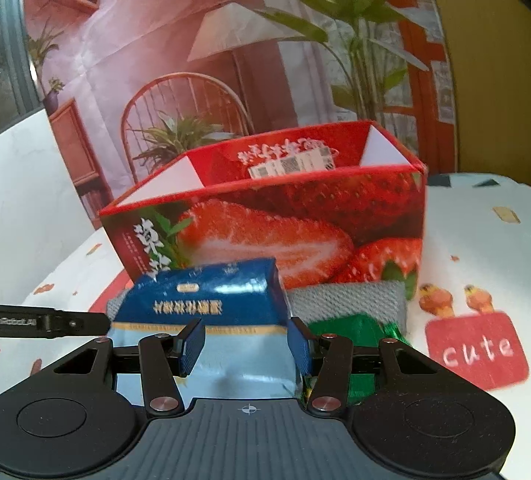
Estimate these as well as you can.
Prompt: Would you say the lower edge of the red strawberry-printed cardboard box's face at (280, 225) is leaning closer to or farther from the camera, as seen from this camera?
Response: farther

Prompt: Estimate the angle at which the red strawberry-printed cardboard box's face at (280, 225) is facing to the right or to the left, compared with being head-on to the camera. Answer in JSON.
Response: {"direction": "left", "degrees": 11}

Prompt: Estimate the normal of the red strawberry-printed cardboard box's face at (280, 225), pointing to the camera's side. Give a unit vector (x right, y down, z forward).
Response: x=-0.21, y=0.53, z=-0.82

